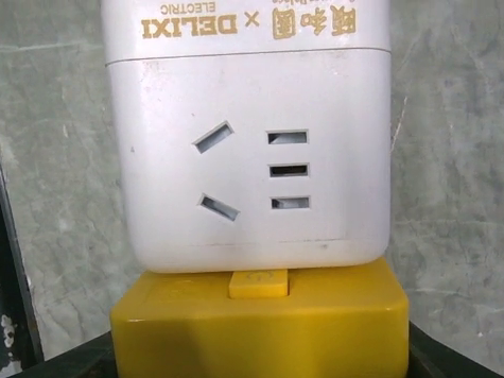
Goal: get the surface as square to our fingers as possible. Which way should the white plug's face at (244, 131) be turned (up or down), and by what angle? Turn it 35° down
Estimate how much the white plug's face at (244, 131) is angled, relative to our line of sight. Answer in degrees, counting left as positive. 5
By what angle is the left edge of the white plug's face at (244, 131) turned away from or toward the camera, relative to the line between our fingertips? 1° toward the camera
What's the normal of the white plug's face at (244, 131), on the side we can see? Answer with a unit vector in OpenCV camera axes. x=-0.08, y=0.11, z=-0.99
